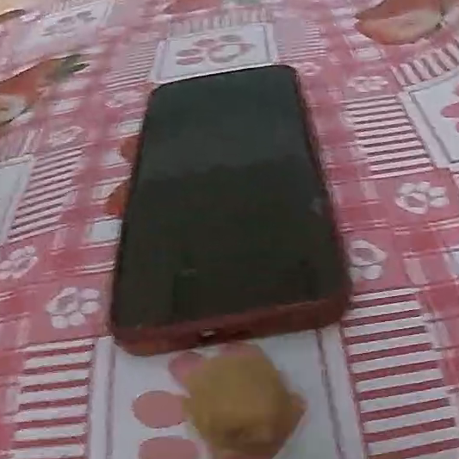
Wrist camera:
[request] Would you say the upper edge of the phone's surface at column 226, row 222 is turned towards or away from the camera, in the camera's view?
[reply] away from the camera
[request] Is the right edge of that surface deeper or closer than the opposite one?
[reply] closer
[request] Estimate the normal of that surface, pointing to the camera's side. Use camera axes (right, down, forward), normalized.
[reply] x=-0.17, y=-0.72, z=-0.67
